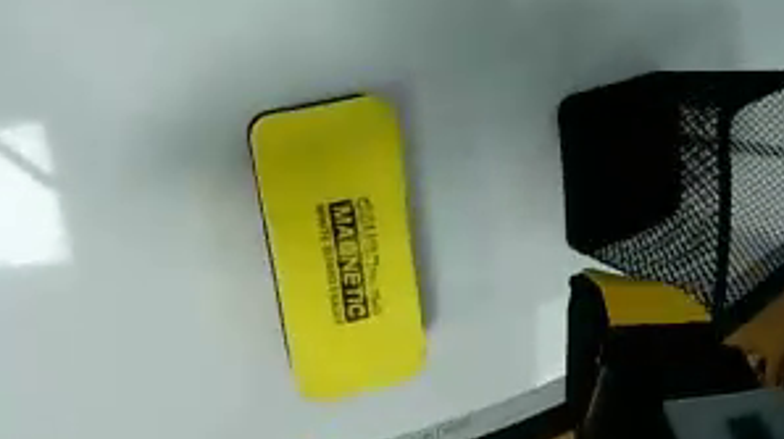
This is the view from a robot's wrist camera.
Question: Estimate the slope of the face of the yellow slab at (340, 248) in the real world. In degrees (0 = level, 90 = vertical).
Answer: 2°

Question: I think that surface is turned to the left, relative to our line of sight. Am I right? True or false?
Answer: false

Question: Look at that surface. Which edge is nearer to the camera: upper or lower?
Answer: the upper edge

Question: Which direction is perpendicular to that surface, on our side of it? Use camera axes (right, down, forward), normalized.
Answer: x=0.27, y=0.24, z=-0.93

